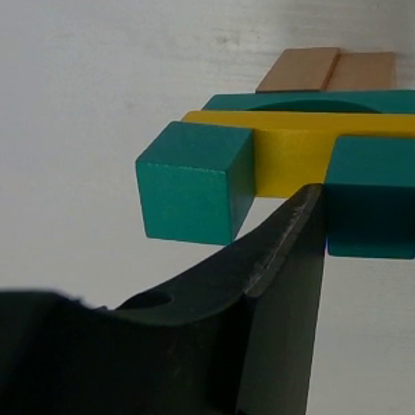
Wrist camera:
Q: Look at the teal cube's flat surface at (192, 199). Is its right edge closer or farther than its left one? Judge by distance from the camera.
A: Closer
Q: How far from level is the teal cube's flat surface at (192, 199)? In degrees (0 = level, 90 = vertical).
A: 5 deg
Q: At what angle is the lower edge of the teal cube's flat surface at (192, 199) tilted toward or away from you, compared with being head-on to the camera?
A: 30 deg away from me
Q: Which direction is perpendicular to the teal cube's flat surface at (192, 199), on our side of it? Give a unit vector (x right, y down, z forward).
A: x=-0.31, y=0.49, z=-0.81
